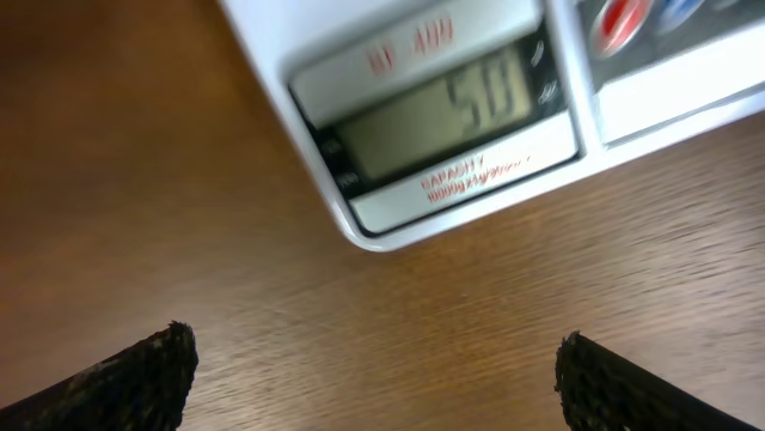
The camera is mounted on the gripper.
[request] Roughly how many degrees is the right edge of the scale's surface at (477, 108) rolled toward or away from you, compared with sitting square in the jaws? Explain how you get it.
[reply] Normal (right, down, forward): (-0.02, 0.40, -0.91)
Line between the fingertips: (1.00, 0.01, 0.00)
Result: 1° toward
